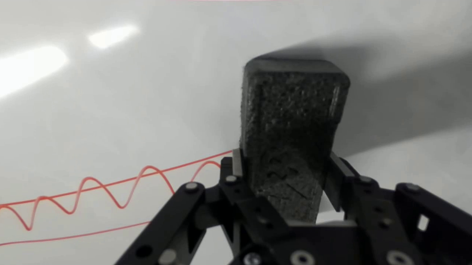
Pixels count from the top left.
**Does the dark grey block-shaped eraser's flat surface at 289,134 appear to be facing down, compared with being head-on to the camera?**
Yes

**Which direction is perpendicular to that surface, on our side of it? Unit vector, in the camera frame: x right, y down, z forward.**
[0.05, 0.41, -0.91]

